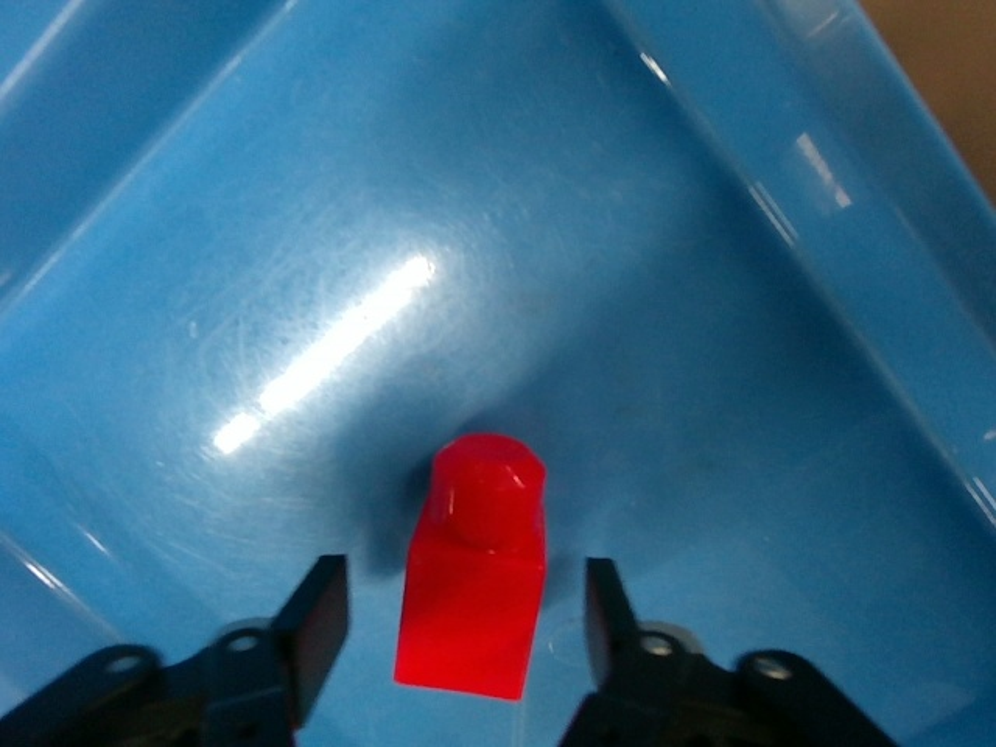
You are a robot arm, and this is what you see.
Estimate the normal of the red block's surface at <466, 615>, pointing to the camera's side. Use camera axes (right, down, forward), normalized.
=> x=-0.07, y=0.17, z=-0.98
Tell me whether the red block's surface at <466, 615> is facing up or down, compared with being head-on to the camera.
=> down
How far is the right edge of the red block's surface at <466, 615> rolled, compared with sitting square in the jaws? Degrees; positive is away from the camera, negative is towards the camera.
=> -3
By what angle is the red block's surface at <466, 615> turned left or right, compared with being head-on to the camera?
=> 8° left
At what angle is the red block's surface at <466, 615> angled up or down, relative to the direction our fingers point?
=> 5° down
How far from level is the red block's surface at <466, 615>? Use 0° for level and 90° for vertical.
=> 4°
